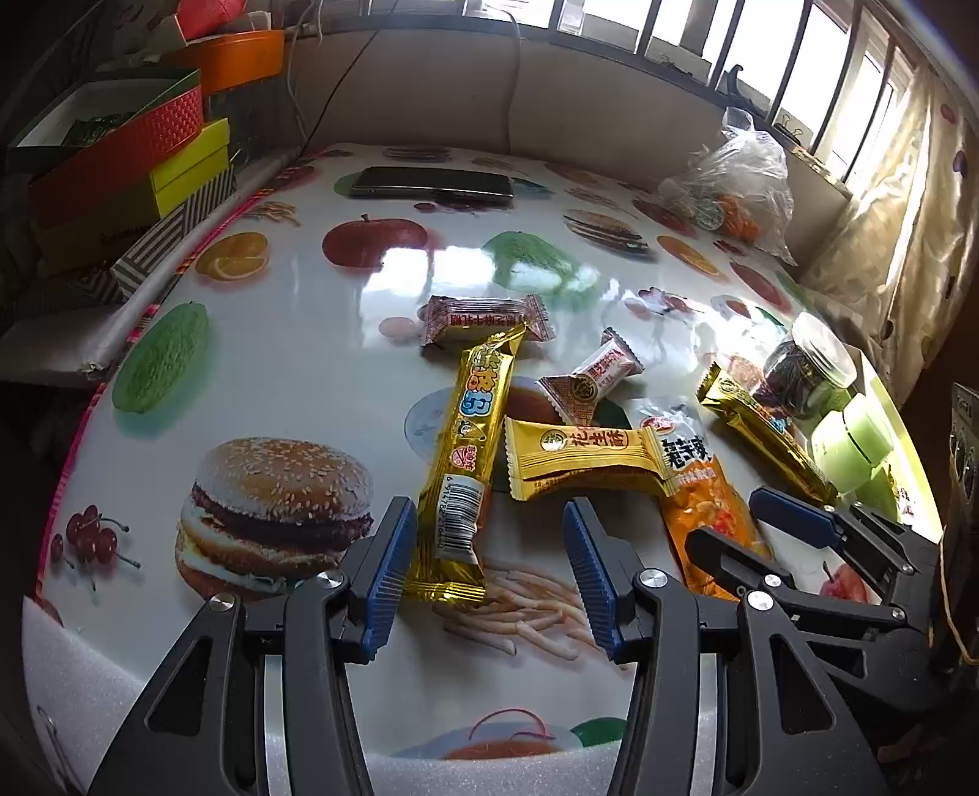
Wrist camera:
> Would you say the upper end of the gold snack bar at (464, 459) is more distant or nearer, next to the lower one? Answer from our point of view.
More distant
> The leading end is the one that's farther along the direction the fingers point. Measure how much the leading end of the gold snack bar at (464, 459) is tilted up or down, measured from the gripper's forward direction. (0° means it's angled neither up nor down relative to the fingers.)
Up by 40°
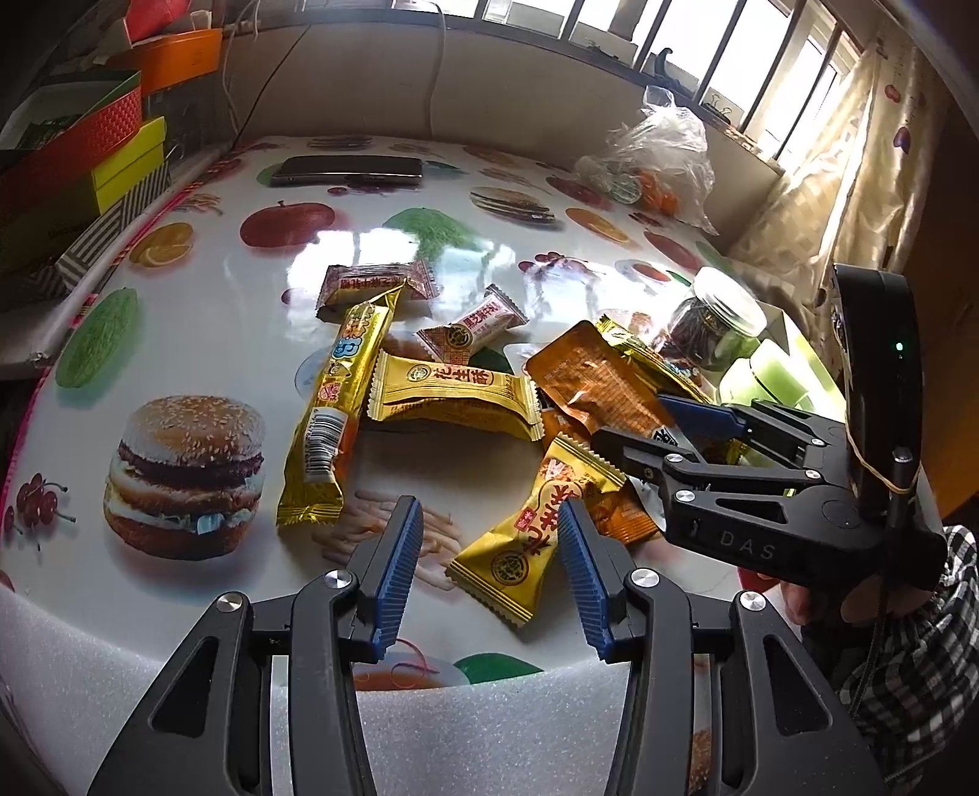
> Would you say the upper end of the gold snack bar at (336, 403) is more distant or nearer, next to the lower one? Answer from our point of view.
More distant
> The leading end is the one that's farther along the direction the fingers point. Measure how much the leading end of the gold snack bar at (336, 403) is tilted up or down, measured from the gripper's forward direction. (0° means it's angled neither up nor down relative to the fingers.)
Up by 43°
